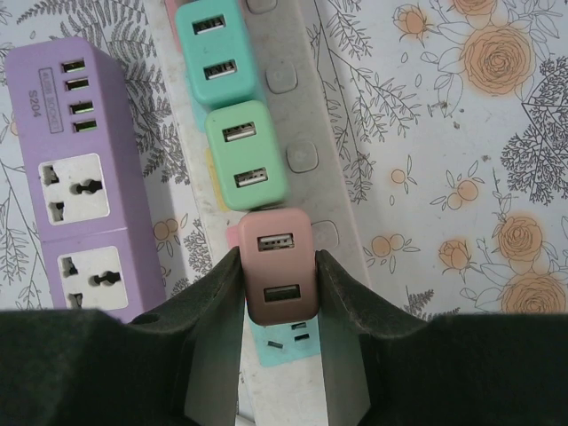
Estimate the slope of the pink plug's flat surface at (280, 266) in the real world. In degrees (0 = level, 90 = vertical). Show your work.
Normal (right, down, forward): x=0.08, y=-0.06, z=-1.00
Up: x=-0.03, y=0.05, z=-1.00
Result: 9°.
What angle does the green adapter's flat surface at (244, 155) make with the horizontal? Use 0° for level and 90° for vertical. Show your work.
Normal (right, down, forward): x=0.00, y=0.02, z=-1.00
Up: x=-0.03, y=0.05, z=-1.00
Result: 2°.
